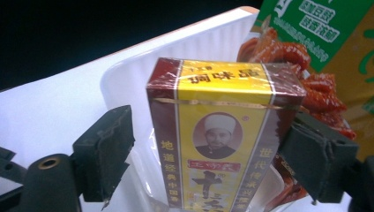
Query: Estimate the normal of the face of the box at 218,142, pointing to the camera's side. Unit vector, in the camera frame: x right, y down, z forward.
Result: [-0.11, 0.66, -0.75]
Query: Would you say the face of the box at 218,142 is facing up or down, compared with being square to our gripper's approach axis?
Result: down
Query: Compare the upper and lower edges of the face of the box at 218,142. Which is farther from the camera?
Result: lower
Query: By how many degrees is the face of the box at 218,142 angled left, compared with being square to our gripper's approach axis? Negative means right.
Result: 7
